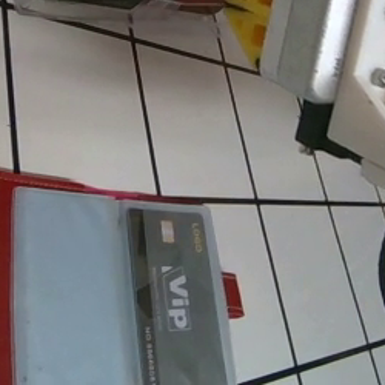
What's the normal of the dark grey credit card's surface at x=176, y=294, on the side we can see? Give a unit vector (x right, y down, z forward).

x=0.72, y=-0.23, z=-0.65

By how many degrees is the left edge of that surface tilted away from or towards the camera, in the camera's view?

Towards the camera by 45 degrees.

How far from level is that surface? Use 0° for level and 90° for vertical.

4 degrees.

